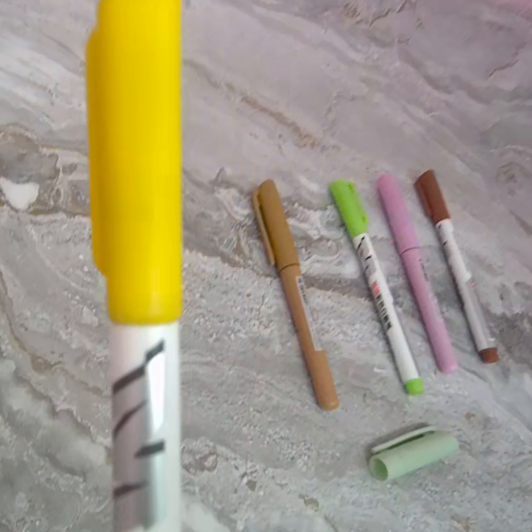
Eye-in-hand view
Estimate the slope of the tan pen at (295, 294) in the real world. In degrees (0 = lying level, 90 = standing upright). 1 deg.
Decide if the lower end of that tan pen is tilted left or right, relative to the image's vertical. Right.
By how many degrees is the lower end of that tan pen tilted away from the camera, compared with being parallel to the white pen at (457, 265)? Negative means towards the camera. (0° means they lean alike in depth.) 6
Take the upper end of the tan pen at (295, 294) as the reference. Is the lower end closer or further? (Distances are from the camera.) Closer.
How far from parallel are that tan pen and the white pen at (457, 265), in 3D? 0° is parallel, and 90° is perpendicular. 8 deg.
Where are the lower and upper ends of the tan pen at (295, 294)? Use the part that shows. (330, 410) and (261, 182)
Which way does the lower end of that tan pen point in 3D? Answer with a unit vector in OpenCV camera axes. [0.27, 0.89, -0.36]
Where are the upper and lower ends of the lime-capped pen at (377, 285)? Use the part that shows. (340, 179) and (415, 395)
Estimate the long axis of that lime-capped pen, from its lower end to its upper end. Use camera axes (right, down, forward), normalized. [-0.26, -0.89, 0.37]
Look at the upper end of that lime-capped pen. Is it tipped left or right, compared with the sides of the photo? Left.
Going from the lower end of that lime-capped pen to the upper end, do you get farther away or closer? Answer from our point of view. Farther away.
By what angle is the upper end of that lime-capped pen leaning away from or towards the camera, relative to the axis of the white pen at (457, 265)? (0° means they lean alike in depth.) Towards by 6 deg.
